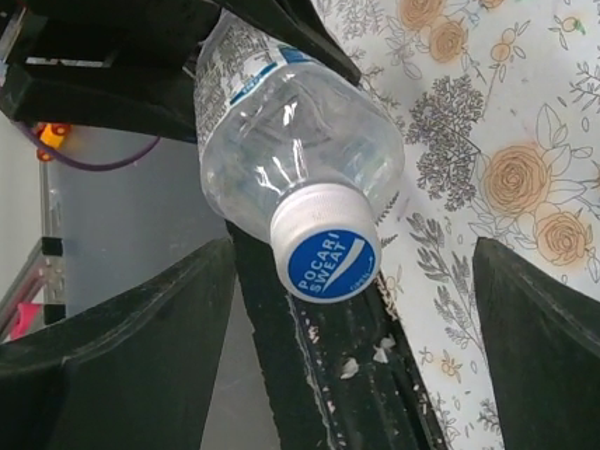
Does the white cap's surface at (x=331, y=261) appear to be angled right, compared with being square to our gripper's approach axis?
Yes
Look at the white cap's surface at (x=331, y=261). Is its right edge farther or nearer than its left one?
Farther
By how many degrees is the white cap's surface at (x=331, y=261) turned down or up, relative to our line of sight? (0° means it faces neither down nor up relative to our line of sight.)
36° down
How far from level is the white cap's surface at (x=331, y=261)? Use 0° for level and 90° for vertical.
65°
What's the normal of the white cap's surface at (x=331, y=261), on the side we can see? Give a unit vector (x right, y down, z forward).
x=0.07, y=0.53, z=-0.85
